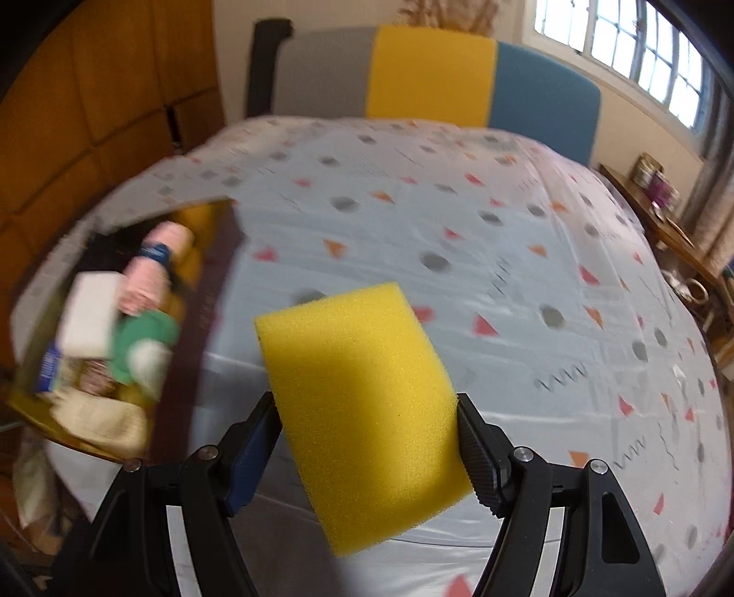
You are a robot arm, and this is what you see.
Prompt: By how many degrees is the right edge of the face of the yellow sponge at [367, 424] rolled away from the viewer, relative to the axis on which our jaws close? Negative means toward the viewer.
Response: 6

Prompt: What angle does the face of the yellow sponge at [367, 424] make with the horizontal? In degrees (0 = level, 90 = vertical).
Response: 6 degrees

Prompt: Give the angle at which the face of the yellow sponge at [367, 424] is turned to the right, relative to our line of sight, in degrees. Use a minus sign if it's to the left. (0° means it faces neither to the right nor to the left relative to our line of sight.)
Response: 7

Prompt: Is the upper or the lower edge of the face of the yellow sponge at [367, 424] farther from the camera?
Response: upper

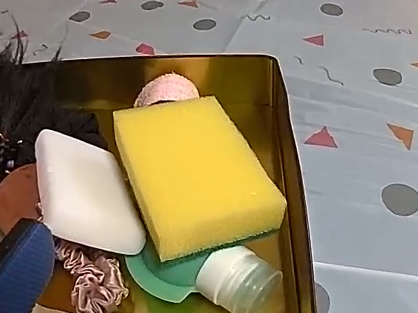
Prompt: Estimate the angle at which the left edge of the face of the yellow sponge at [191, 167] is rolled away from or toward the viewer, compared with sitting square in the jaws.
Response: toward by 5 degrees

